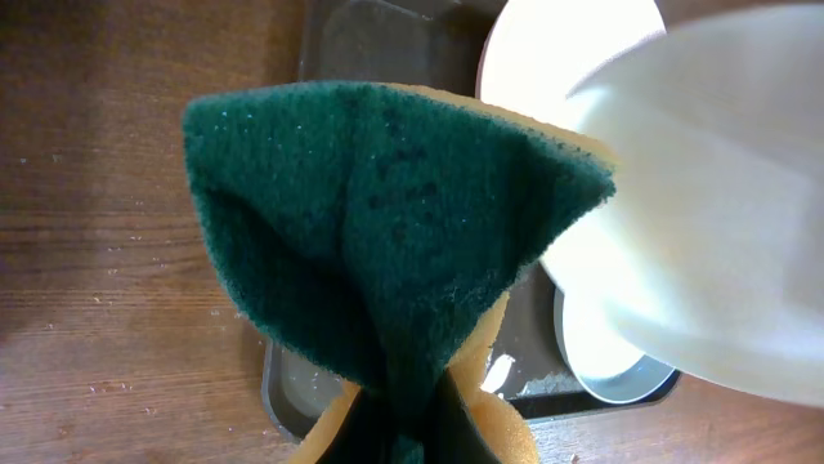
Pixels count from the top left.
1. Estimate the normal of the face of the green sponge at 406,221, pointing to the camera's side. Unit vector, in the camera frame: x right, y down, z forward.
[-0.04, 0.03, -1.00]
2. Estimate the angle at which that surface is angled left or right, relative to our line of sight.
Left by 3°
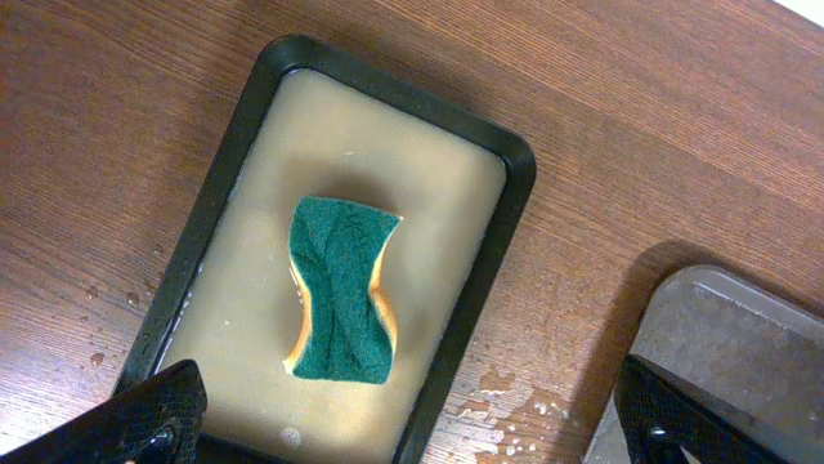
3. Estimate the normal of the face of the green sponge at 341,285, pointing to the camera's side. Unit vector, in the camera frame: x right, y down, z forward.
[0.10, 0.03, -0.99]
